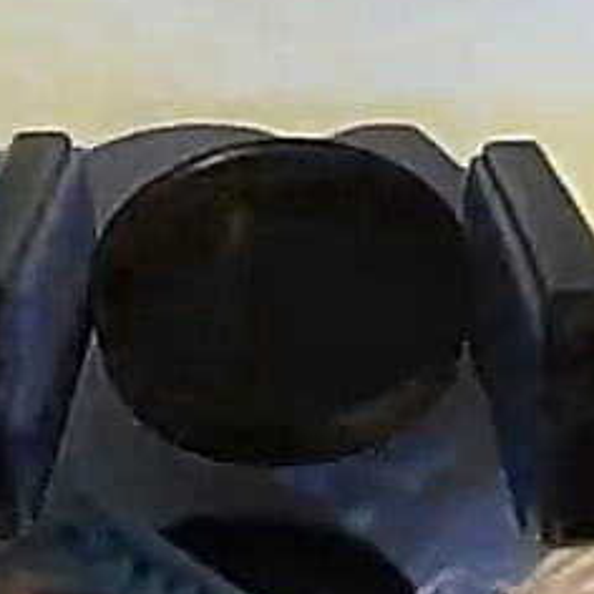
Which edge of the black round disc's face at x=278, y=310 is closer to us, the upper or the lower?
lower
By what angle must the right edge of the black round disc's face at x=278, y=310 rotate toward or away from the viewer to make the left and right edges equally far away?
turn it away from the viewer by 10 degrees
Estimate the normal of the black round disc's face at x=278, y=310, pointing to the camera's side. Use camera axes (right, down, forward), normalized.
x=-0.14, y=-0.53, z=-0.83
